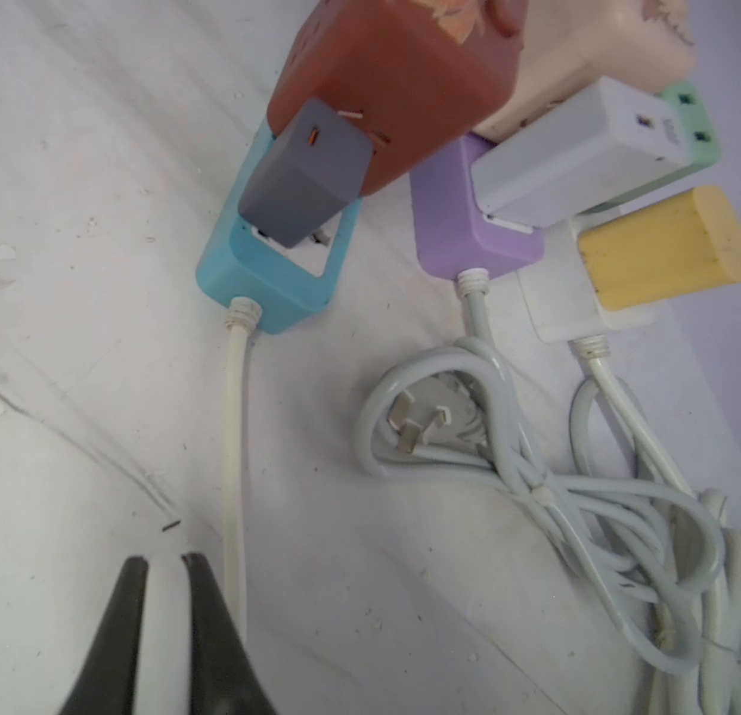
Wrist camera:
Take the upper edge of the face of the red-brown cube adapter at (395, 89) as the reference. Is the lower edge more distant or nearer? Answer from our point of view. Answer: More distant
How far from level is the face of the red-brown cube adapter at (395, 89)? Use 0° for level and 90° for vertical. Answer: 83°
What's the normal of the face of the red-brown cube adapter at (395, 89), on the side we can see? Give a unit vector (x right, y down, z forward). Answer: [-0.15, 0.83, -0.54]
